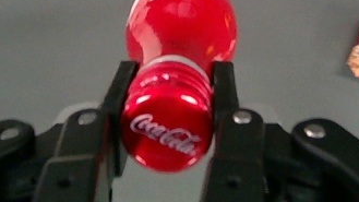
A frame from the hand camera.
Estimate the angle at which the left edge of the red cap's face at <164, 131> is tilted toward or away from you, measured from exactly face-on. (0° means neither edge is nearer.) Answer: Away from me by 4°.
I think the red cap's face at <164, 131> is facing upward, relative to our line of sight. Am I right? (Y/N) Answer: N
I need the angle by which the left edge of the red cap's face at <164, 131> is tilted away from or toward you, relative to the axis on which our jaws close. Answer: Toward me by 1°.
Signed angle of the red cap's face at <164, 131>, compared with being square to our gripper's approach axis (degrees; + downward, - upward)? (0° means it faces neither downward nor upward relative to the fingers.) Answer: 7
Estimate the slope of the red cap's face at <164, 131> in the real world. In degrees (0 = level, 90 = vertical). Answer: 5°.
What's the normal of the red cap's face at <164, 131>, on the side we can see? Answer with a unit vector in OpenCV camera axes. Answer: [-0.02, 0.58, -0.82]
